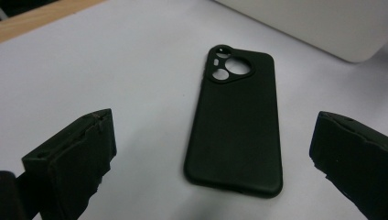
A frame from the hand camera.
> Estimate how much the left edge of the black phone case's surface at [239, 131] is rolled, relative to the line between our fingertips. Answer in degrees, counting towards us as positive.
2
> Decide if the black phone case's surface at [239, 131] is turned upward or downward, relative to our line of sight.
Up
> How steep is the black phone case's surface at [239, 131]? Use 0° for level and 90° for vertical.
1 deg
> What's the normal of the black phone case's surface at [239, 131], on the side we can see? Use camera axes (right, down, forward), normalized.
[0.03, -0.57, -0.82]
